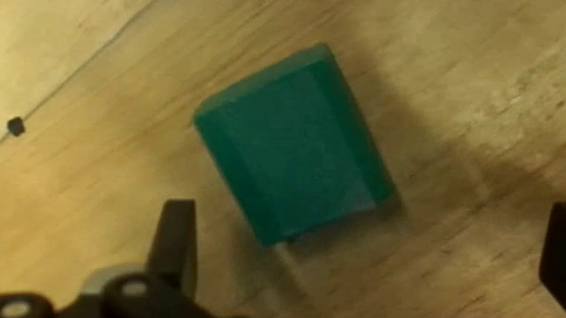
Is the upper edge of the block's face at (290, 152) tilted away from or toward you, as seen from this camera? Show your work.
Normal (right, down, forward): x=-0.11, y=0.24, z=-0.96
Result: Toward

